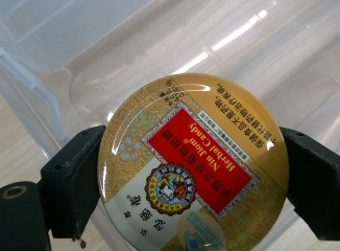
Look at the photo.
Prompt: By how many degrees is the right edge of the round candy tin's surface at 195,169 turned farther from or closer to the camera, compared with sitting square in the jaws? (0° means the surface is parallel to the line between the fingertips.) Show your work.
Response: Normal (right, down, forward): x=0.01, y=-0.08, z=-1.00
Line between the fingertips: x=1.00, y=0.00, z=0.00
Result: 1 deg farther

